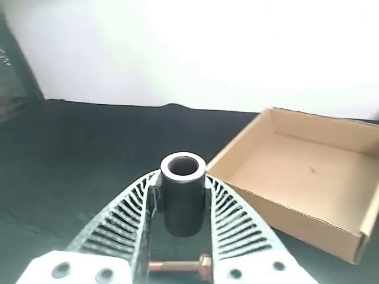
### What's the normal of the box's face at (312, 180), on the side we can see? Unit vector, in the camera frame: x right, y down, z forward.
x=-0.20, y=-0.79, z=-0.58

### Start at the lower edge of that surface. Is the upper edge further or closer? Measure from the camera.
further

